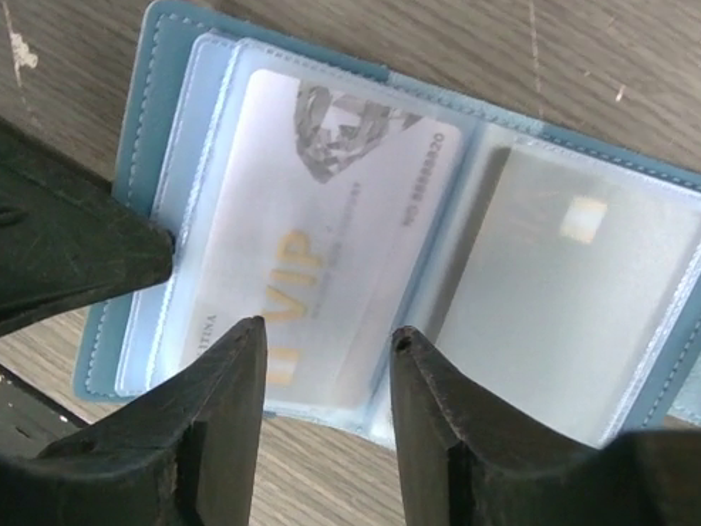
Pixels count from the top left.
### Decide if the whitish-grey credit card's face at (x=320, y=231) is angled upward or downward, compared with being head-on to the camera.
down

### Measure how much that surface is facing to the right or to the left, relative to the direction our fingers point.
right by 12 deg

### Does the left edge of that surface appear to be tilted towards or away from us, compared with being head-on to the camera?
towards

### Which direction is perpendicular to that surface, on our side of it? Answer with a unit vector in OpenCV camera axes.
(0.21, 0.36, -0.91)

